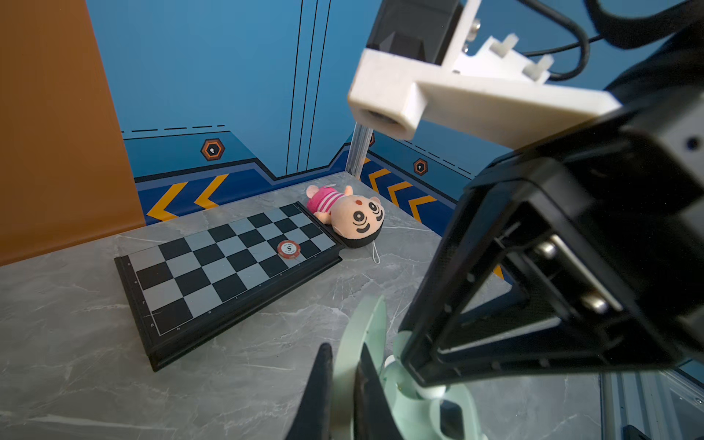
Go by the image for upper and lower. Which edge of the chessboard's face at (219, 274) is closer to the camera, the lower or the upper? Lower
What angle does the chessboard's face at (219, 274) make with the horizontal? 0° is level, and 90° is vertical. 0°
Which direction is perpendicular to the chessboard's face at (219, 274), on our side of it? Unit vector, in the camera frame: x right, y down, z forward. (0.25, -0.78, -0.57)
